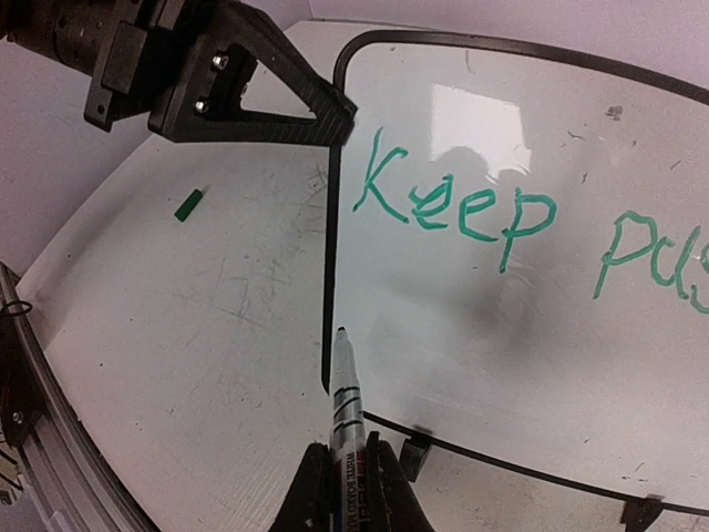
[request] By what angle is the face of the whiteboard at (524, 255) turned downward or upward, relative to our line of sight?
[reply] 21° downward
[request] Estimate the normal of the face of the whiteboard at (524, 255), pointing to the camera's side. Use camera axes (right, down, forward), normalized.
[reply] (-0.46, 0.38, -0.80)
